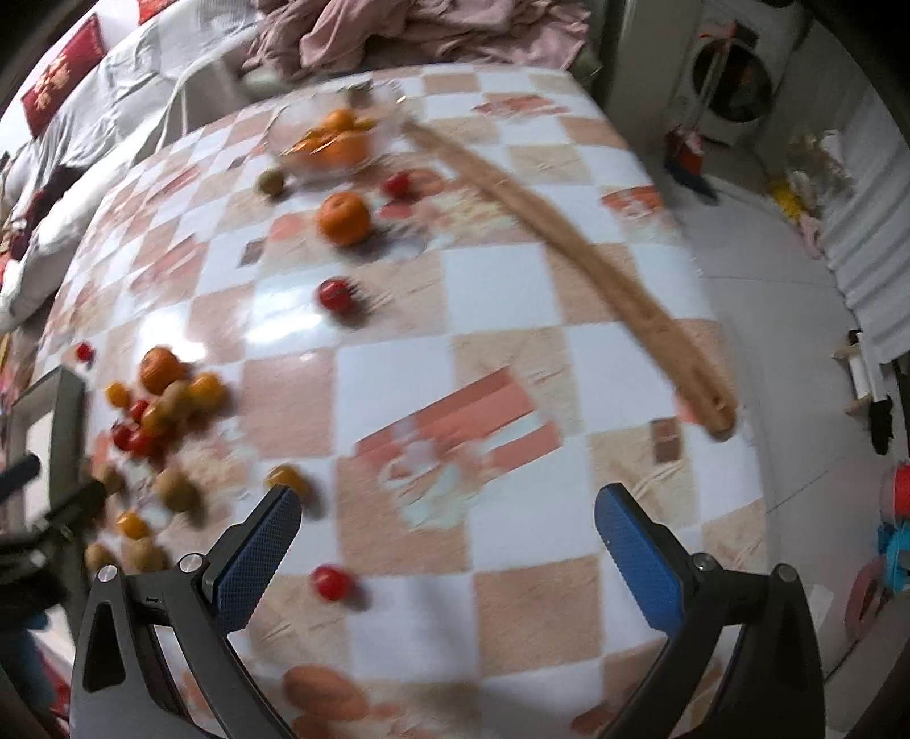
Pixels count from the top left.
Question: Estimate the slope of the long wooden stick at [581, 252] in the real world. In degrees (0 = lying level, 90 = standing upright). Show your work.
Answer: Ends: left [387, 115]; right [734, 433]
Axis, right to left (right, down, forward): (-0.59, -0.74, 0.32)
Up: (-0.03, -0.36, -0.93)
Result: 1 degree

